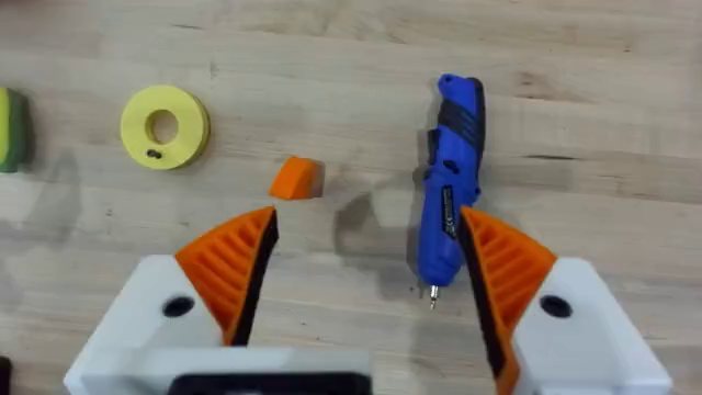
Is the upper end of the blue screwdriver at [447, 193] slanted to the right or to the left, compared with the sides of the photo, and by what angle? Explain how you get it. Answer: Ends: upper [467, 75]; lower [428, 308]
Result: Right by 9°
